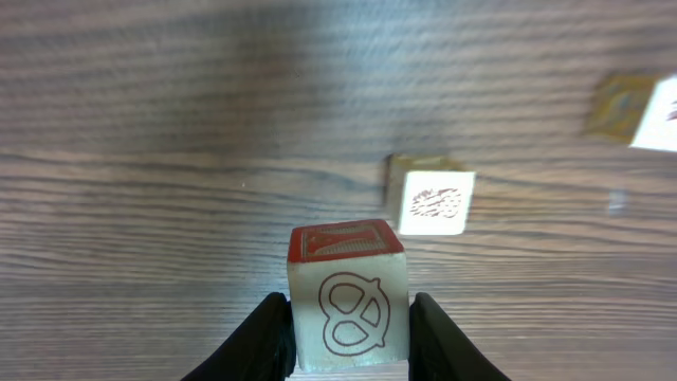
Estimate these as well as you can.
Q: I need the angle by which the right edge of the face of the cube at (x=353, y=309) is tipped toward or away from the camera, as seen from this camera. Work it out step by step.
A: Normal (right, down, forward): [0.03, 0.13, -0.99]
Result: 4 deg away
